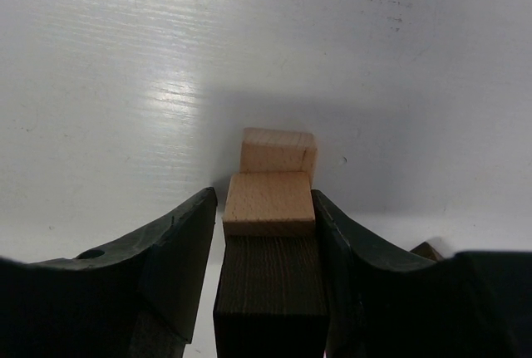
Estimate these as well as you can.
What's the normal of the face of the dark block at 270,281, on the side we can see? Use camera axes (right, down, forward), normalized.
x=-0.04, y=-0.86, z=-0.52
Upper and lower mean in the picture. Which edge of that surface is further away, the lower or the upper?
Upper
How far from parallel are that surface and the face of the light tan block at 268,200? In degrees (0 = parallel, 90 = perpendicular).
2 deg
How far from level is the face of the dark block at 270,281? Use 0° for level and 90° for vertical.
89 deg
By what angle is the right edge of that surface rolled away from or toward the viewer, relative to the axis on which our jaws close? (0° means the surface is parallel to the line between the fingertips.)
1 deg toward
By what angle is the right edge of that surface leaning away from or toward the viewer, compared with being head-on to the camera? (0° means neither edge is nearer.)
2 deg toward
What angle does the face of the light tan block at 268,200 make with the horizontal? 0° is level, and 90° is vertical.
89 deg
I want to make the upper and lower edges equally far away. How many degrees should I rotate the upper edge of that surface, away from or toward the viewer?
Turn it 53 deg toward the viewer
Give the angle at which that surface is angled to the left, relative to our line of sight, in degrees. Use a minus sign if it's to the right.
3
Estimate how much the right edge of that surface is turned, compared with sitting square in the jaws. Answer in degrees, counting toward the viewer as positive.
1
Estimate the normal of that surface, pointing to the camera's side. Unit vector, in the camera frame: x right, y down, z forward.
x=-0.04, y=-0.84, z=-0.54
